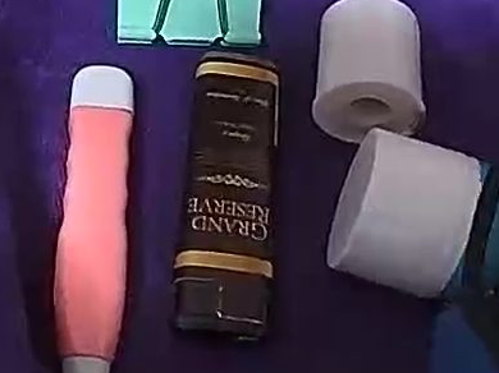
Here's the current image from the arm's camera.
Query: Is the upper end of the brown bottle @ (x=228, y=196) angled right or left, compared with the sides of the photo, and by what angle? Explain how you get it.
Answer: Ends: upper (x=238, y=52); lower (x=217, y=340)
Result: 4 degrees right
